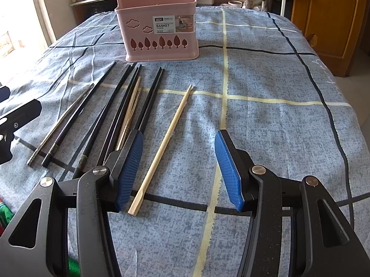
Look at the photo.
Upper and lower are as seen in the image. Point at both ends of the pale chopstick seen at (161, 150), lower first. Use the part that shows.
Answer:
(130, 214) and (191, 84)
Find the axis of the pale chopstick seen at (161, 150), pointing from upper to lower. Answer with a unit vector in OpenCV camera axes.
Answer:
x=-0.30, y=0.79, z=-0.53
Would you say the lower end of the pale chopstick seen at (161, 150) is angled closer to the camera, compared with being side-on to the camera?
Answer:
yes
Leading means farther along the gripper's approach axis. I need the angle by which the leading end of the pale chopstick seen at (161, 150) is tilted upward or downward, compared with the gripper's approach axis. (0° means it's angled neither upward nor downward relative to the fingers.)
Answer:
up by 27°
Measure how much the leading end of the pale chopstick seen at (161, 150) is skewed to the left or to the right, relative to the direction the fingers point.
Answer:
right by 21°
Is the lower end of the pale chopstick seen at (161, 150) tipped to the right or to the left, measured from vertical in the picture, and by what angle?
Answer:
left by 25°
